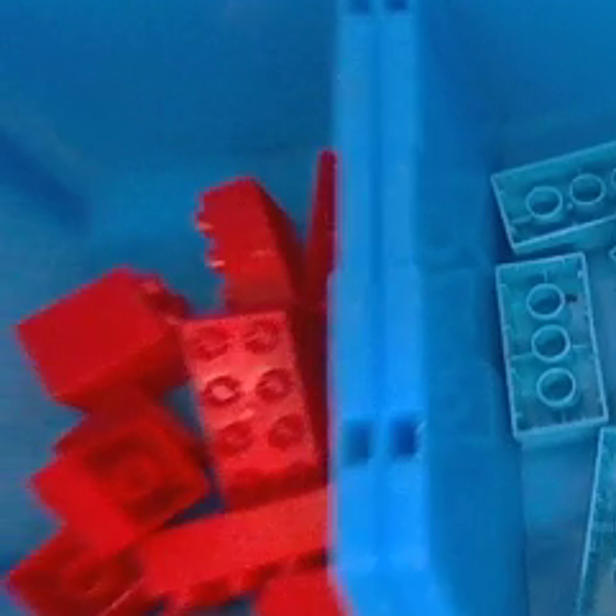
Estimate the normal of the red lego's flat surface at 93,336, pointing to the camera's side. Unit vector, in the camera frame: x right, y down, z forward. [-0.37, -0.38, -0.85]
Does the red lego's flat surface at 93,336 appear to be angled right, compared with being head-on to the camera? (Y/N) N
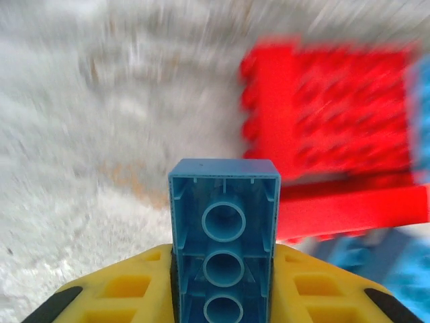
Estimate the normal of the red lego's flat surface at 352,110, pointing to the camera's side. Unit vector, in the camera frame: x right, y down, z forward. [0.07, 0.08, -0.99]
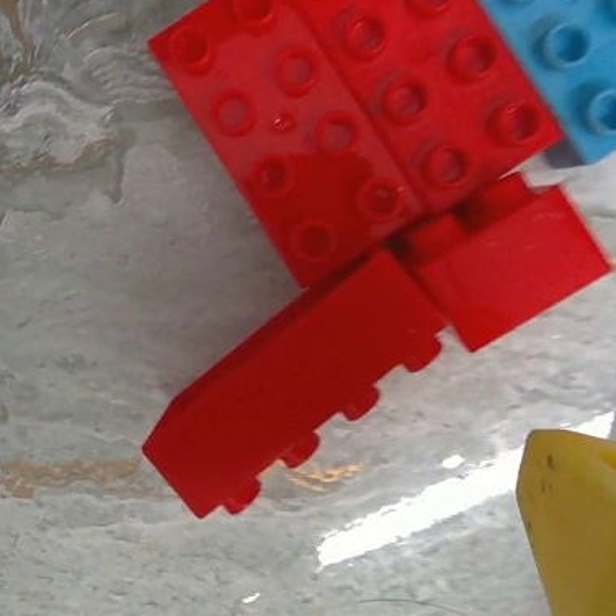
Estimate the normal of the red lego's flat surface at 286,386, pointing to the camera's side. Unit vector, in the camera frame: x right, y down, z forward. [-0.02, 0.12, -0.99]
